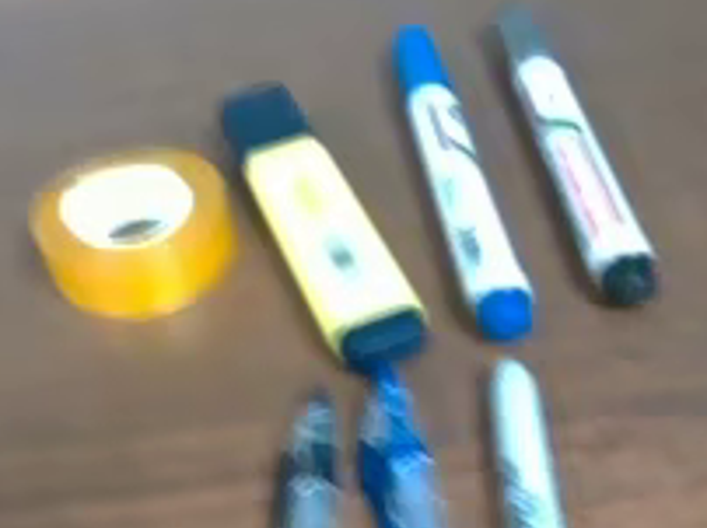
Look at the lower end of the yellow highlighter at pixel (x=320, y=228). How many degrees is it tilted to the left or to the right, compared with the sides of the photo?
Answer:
28 degrees right
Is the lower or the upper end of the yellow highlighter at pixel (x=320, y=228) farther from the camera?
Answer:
upper
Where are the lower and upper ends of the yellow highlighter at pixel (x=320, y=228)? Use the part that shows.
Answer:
(x=392, y=364) and (x=246, y=88)
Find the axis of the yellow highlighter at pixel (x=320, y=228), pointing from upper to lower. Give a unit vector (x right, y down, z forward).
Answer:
x=0.35, y=0.64, z=-0.69
